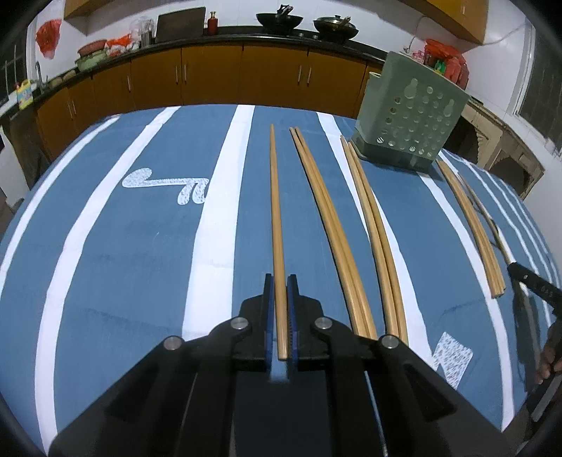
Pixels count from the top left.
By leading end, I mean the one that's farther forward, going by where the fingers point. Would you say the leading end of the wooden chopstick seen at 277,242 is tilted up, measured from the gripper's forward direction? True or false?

True

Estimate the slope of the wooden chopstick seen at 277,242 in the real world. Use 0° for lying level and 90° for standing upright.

2 degrees

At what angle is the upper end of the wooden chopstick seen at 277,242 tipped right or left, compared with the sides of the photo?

3 degrees left

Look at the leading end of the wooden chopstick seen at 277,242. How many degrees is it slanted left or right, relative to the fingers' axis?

3 degrees left

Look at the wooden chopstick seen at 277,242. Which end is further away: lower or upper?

The upper end

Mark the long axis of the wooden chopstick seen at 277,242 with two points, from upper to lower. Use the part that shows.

271,124 and 285,360

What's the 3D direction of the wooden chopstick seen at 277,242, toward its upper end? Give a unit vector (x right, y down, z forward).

[-0.06, -0.75, 0.66]

